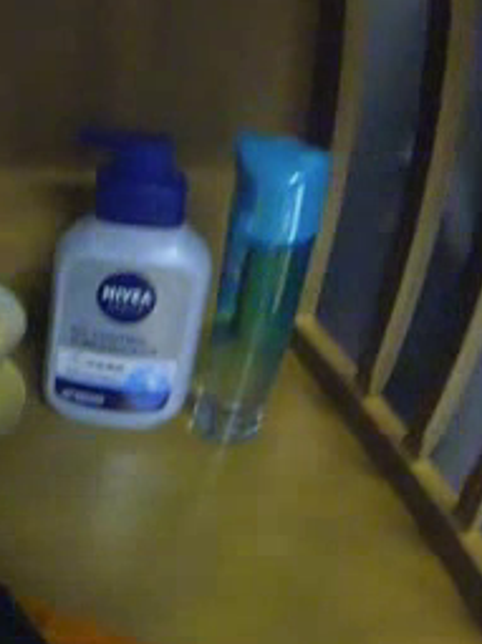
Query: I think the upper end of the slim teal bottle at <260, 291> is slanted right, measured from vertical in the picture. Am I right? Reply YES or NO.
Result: YES
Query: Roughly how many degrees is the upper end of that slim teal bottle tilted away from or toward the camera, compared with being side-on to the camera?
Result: Toward by 27°
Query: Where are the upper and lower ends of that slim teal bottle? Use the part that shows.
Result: <290, 137> and <216, 442>
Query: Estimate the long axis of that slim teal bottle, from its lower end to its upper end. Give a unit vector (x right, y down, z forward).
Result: (0.20, -0.86, -0.48)
